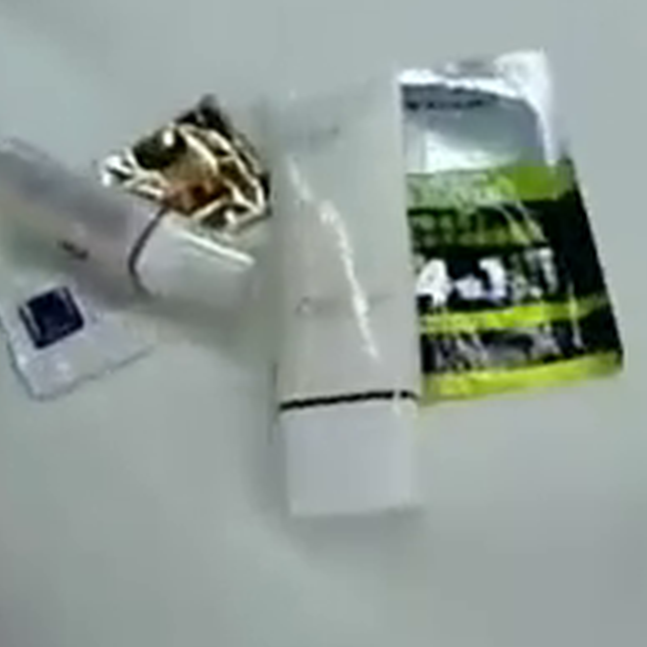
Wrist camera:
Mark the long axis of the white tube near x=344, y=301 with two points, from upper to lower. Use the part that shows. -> x=333, y=84 and x=356, y=513
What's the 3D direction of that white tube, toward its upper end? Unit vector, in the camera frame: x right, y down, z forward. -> (-0.03, -0.89, 0.45)
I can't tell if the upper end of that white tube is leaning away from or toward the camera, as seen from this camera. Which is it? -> away from the camera
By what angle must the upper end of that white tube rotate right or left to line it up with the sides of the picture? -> turn it right by 3 degrees
